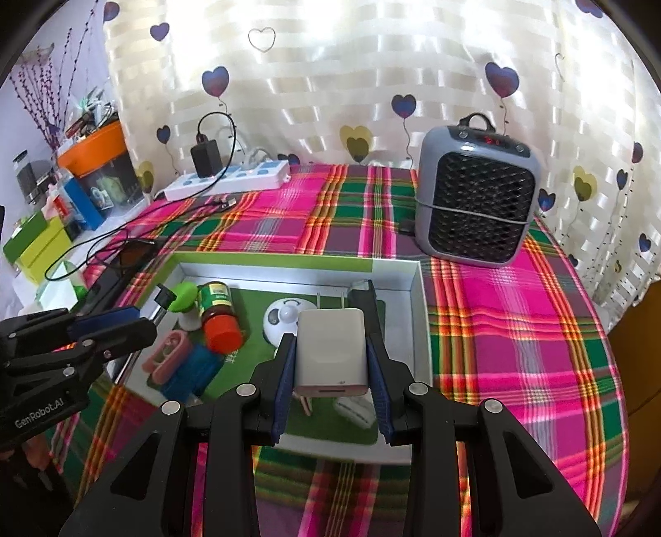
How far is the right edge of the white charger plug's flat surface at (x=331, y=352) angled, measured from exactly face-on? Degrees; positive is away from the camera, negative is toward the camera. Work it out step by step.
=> Normal (right, down, forward): (-0.10, -0.65, -0.75)
Result: -6
